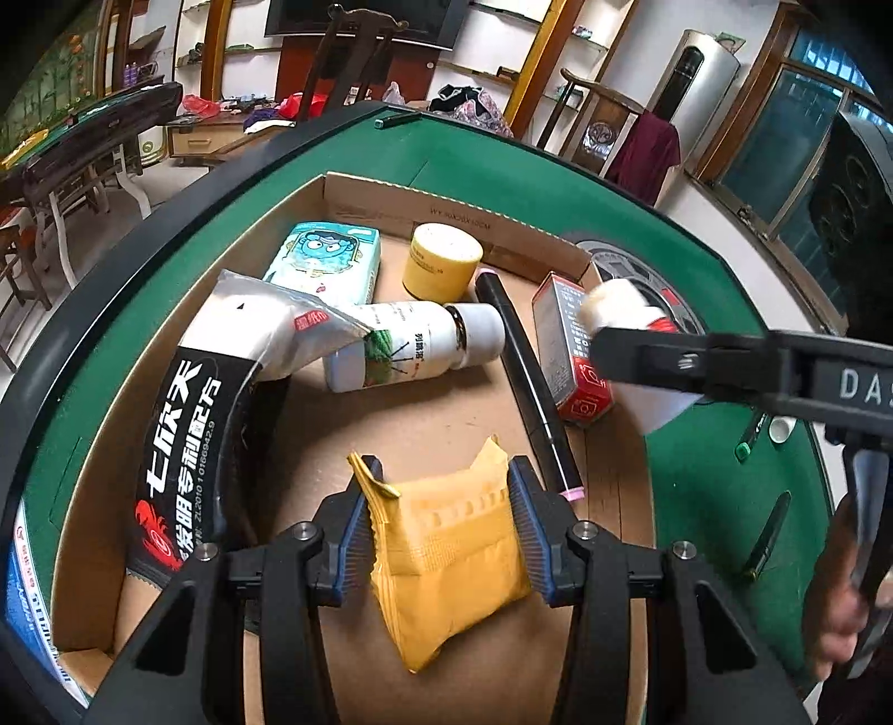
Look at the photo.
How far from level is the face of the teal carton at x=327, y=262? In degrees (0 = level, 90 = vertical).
1 deg
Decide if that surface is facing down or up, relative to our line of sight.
Up
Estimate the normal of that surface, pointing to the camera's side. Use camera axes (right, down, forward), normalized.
[0.28, -0.60, -0.75]
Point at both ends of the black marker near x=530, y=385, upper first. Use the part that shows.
x=488, y=269 and x=565, y=503
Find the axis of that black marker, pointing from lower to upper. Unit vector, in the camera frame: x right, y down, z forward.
[-0.17, -0.82, 0.54]
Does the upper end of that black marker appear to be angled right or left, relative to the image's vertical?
Left
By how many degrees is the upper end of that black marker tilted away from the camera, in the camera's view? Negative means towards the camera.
29
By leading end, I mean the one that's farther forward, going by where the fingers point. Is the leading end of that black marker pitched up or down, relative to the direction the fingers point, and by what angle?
43 deg up
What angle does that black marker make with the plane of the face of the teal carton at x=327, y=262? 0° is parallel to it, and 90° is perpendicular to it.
2 deg
